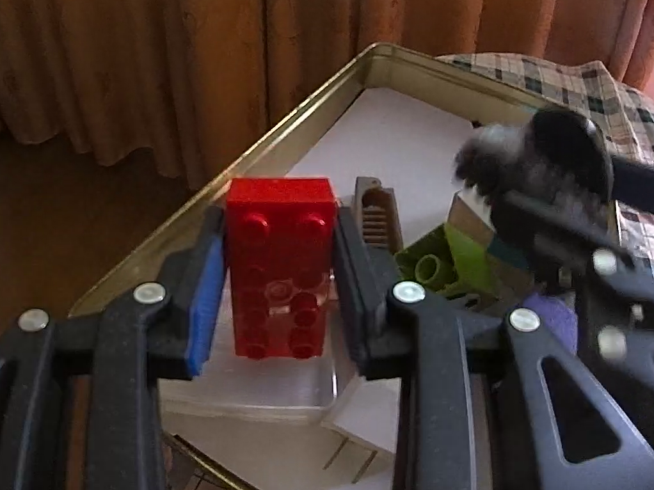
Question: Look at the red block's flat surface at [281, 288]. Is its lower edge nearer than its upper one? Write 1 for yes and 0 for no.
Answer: 0

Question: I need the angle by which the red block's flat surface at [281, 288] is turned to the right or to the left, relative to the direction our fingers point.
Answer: to the left by 3 degrees

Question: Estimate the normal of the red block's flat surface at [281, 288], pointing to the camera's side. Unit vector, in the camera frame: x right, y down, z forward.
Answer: [0.08, 0.46, -0.88]

